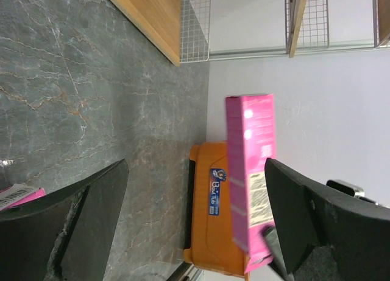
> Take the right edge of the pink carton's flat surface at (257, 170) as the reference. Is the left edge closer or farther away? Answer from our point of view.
closer
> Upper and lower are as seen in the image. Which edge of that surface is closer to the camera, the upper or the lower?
upper
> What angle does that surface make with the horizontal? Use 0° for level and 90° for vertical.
50 degrees
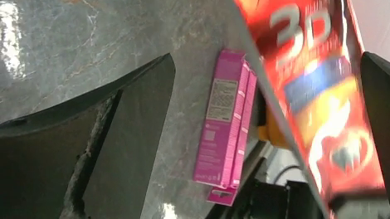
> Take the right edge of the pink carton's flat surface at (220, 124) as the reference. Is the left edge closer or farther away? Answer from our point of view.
farther away
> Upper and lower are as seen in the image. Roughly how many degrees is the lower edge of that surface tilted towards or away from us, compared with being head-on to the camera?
8 degrees towards
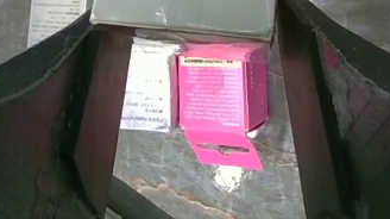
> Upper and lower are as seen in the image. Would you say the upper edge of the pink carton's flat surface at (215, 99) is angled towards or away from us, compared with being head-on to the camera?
towards
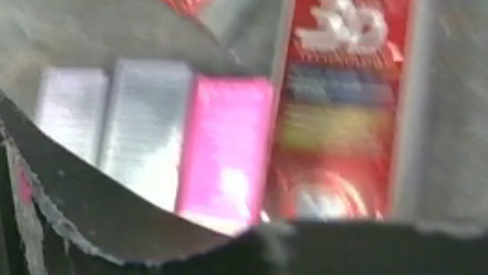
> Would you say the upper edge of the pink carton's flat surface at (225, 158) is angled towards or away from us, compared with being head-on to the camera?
away
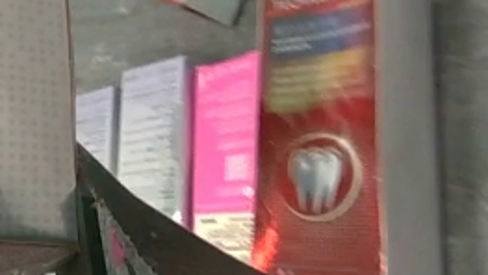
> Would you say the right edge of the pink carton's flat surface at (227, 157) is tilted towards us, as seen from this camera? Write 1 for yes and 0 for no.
1
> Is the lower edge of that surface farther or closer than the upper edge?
closer
